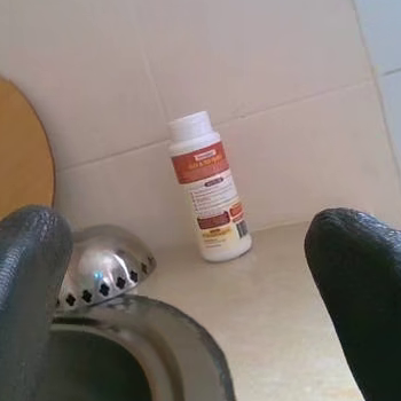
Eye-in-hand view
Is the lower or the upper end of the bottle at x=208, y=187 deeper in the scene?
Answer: the lower end
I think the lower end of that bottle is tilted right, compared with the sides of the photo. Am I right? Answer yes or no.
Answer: yes
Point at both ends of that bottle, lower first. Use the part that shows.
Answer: x=233, y=258 and x=183, y=116
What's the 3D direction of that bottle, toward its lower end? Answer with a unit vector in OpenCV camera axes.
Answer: (0.33, 0.93, 0.16)
